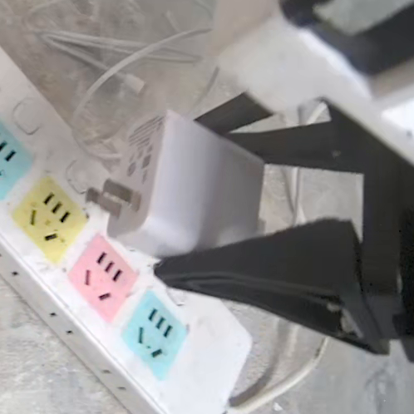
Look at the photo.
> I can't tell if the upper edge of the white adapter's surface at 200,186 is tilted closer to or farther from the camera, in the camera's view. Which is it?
farther from the camera
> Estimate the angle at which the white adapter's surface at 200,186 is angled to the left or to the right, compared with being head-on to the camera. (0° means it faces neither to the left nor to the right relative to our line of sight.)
42° to the right
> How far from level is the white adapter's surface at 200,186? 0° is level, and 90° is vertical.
5°
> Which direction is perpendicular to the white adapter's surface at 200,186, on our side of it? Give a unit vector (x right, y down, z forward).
[0.67, -0.18, -0.72]
